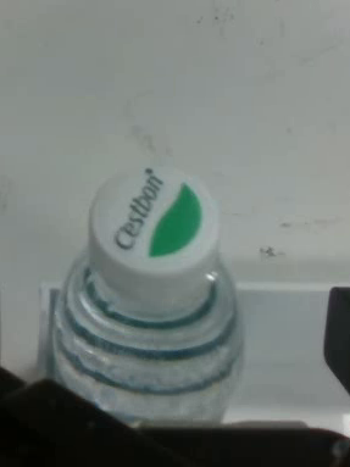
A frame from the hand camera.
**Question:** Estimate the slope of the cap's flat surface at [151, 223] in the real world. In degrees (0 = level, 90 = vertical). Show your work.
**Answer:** Normal (right, down, forward): [0.06, -0.41, -0.91]
Up: [0.06, -0.51, -0.86]
Result: 6°.

